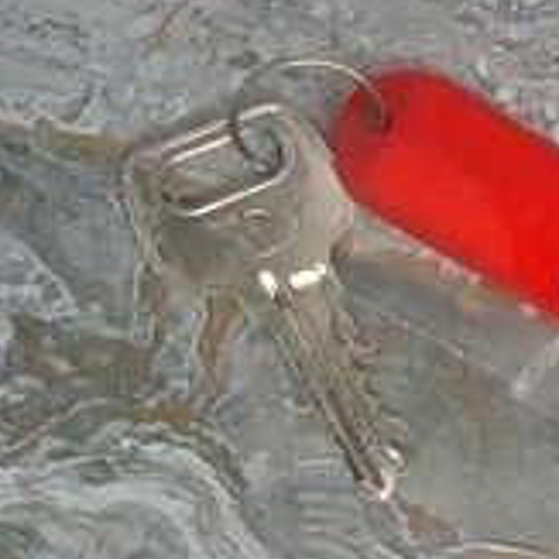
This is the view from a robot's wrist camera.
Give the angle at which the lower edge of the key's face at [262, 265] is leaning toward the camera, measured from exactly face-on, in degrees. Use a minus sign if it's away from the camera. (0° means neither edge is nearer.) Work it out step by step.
Normal (right, down, forward): x=0.11, y=0.04, z=-0.99
Result: -2
